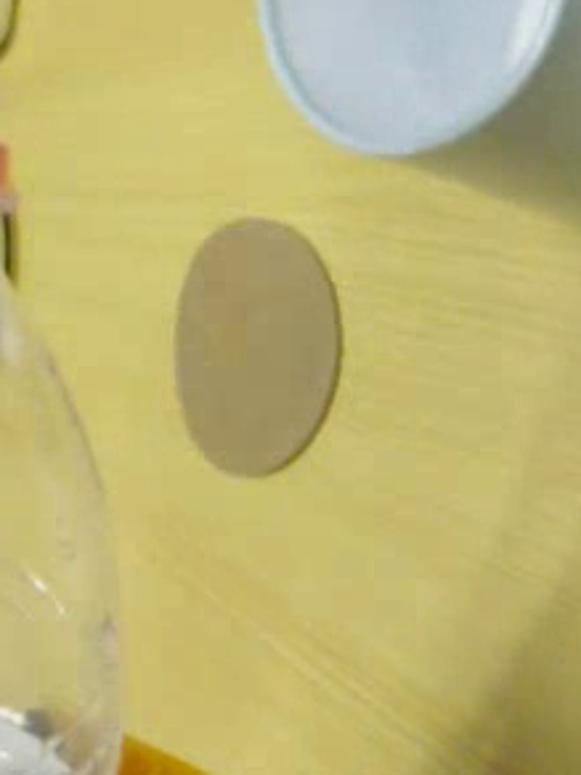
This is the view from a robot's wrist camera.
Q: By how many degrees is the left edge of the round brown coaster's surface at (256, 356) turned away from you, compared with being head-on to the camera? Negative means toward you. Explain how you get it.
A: Normal (right, down, forward): (-0.78, -0.05, -0.62)
Result: 54
